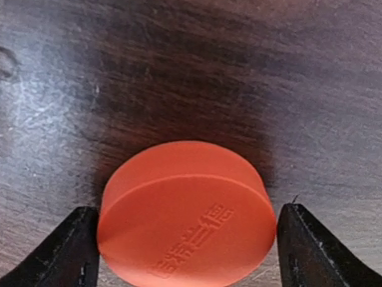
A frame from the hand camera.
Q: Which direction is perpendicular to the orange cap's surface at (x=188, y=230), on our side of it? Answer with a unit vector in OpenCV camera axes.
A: (0.07, 0.39, -0.92)
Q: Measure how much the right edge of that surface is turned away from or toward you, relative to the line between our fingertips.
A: 3° away from me.
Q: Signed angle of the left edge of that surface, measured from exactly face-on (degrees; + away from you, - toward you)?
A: -5
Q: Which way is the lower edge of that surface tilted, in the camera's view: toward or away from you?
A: Away from me.
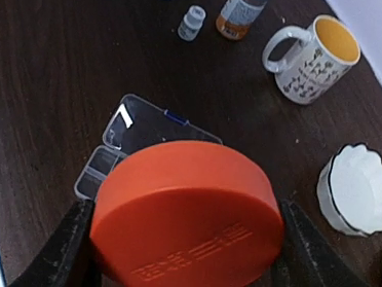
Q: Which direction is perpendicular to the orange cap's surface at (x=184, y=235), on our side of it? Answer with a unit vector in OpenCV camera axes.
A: (0.09, 0.56, -0.83)
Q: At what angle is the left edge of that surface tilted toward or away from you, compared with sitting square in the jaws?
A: 4° toward me.
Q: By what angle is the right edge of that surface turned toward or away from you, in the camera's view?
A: 6° away from me.
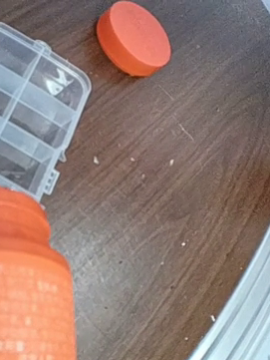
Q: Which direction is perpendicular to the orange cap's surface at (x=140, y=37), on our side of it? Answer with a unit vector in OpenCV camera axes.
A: (0.65, -0.17, -0.74)
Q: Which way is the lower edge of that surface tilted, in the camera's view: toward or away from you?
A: Toward me.
